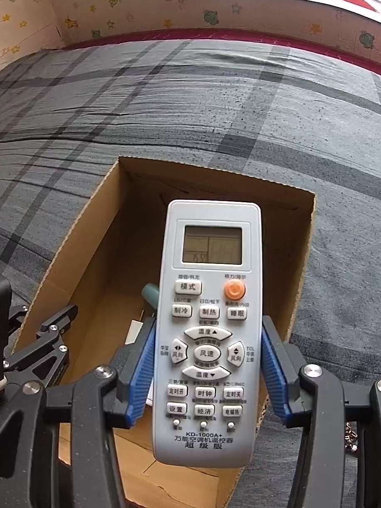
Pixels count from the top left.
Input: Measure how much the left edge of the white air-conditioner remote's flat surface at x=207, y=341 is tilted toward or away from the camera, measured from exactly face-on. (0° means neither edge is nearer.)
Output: 1° away.
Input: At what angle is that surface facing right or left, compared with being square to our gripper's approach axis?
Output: 1° left.
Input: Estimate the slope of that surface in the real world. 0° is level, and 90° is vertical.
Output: 8°.
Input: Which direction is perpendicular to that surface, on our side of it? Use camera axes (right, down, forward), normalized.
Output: x=-0.08, y=-0.30, z=-0.95
